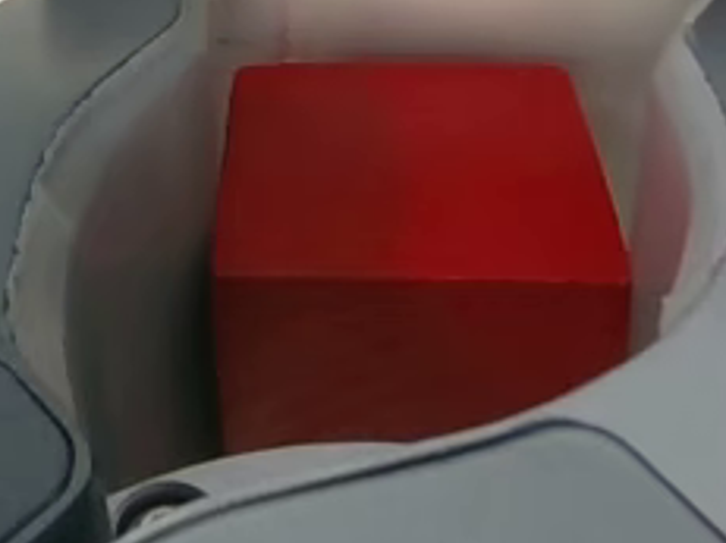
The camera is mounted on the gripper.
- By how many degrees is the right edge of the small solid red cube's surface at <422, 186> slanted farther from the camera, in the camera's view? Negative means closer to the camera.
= 6
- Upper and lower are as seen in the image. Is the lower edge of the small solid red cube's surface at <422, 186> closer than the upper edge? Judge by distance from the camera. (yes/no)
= yes
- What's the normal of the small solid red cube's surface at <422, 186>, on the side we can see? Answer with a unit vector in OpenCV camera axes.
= x=0.04, y=-0.72, z=-0.69
